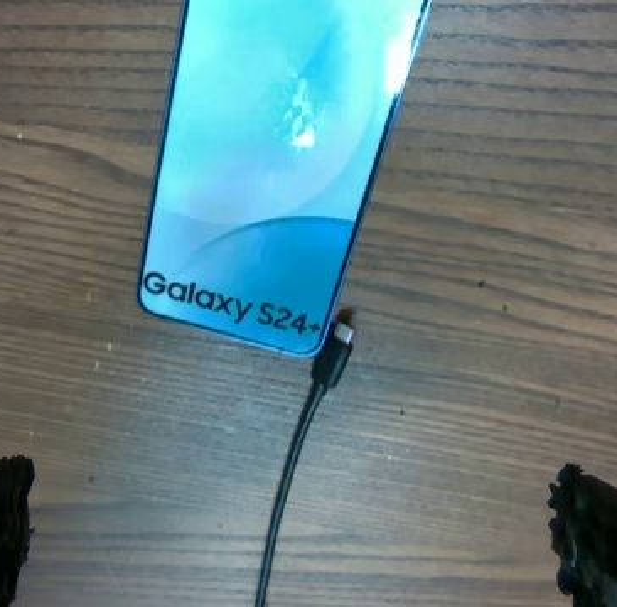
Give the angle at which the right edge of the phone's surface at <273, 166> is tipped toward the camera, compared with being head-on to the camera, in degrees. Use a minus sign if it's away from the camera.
7
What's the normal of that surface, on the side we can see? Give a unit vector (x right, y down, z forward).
[-0.06, 0.36, -0.93]
